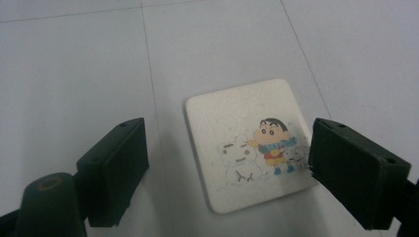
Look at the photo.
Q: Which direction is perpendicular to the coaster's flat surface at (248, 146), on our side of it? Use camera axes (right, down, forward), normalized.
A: x=0.05, y=-0.34, z=-0.94
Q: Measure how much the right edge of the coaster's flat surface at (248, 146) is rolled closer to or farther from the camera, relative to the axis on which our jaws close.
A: Farther by 2 degrees
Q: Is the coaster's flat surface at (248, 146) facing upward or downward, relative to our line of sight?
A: Up
